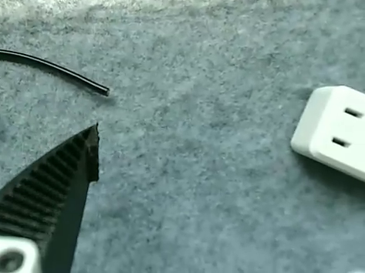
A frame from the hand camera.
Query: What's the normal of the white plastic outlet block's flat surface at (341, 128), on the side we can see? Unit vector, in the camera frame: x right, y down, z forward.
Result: (0.04, 0.05, -1.00)
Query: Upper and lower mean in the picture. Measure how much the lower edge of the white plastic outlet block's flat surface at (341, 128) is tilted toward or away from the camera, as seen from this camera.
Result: Away by 1°.
